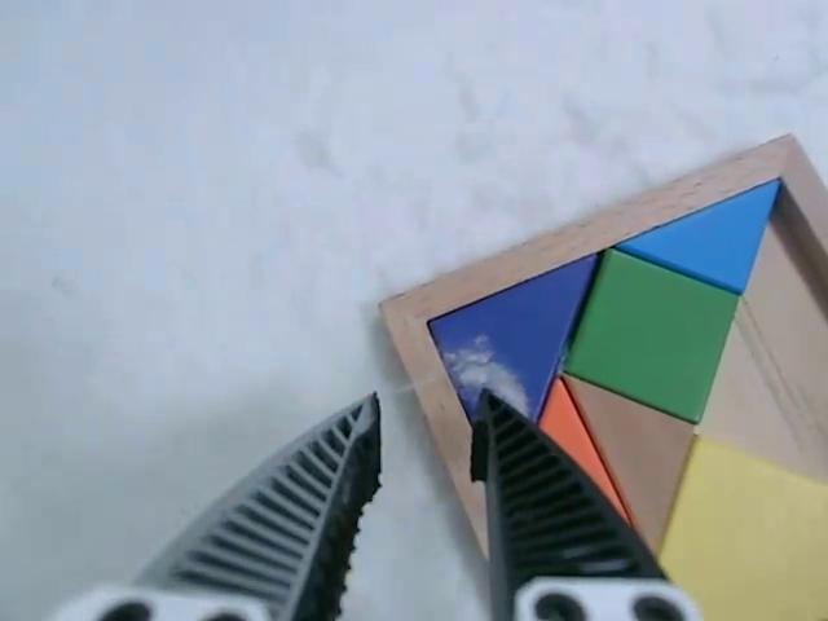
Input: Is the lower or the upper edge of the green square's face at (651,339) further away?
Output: Upper.
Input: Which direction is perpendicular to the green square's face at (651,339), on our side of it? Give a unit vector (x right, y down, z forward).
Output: (-0.02, -0.21, -0.98)
